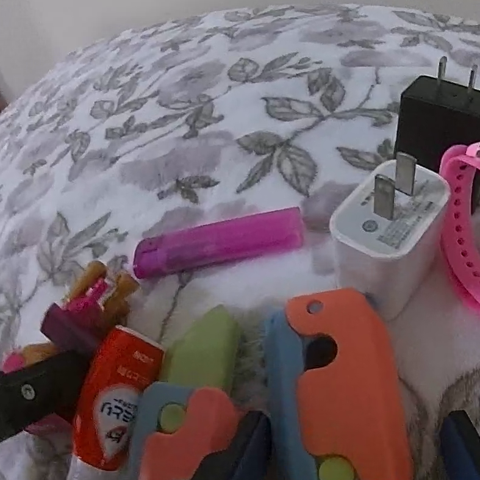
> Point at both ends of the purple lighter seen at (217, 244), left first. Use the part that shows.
(130, 264) and (304, 227)
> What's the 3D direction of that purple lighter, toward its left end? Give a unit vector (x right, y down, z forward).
x=-0.96, y=0.17, z=0.24
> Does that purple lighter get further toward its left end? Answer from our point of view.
Yes
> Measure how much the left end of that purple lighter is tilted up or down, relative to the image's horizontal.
12° down
